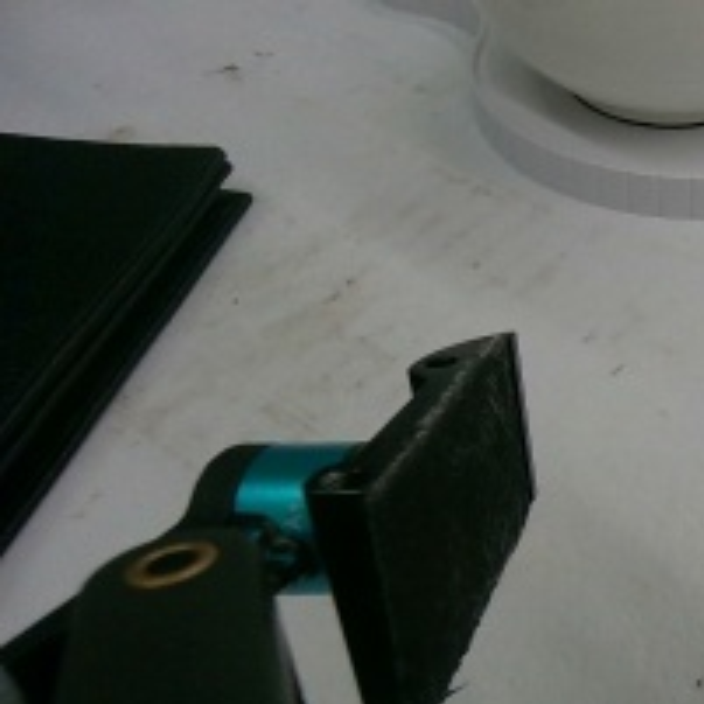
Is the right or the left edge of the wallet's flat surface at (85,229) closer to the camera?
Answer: the right edge
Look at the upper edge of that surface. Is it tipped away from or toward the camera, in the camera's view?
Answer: away from the camera
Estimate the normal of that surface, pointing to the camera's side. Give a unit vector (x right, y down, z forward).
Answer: x=-0.28, y=-0.70, z=-0.66
